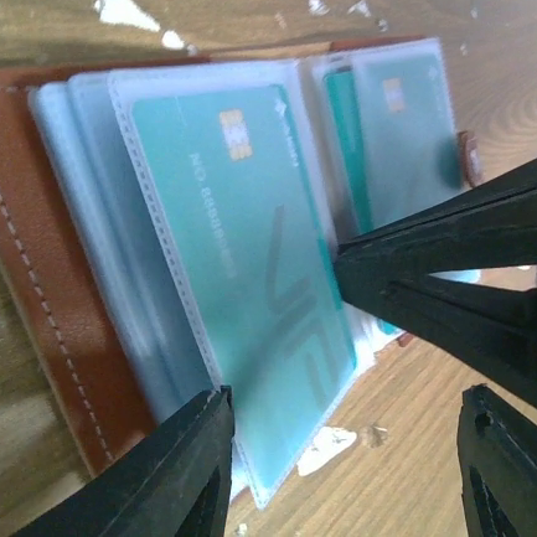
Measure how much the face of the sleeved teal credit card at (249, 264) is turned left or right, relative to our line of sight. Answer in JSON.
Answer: {"direction": "right", "degrees": 47}
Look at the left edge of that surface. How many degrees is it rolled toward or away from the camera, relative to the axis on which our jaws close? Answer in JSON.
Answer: {"direction": "toward", "degrees": 58}
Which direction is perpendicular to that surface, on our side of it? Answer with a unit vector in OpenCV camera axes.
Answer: x=0.75, y=-0.06, z=-0.66
